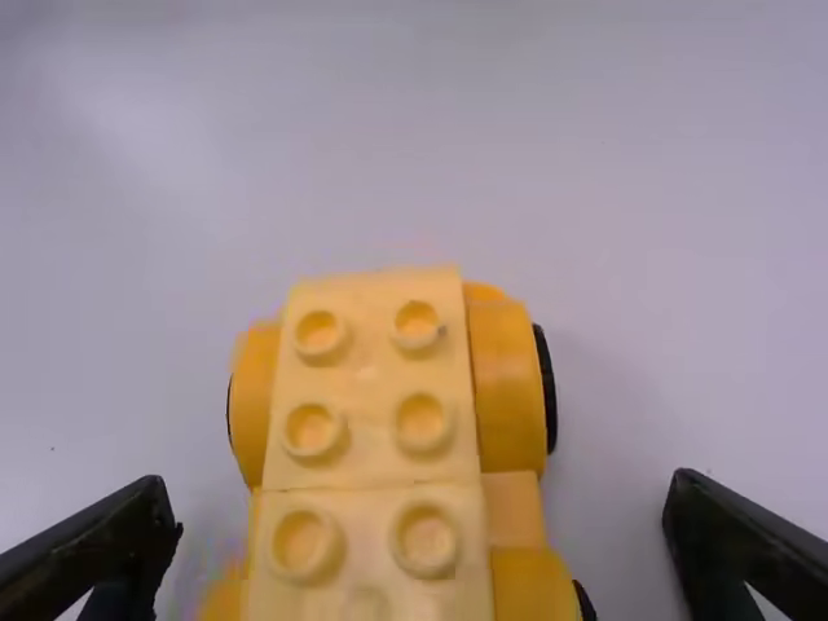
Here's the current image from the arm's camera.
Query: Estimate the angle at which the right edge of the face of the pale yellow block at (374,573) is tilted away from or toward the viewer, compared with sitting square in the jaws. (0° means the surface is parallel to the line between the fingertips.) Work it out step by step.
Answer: Normal (right, down, forward): [-0.08, -0.51, -0.86]
Line between the fingertips: [1.00, -0.01, -0.01]
Result: 4 degrees toward
